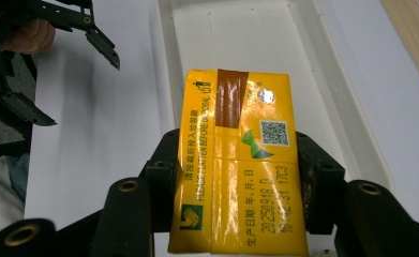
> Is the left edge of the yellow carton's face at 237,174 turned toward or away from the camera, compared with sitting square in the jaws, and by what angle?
1 degree away from the camera
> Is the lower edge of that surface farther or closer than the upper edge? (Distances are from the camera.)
closer
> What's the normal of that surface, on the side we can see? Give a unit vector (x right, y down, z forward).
[-0.01, -0.35, -0.94]
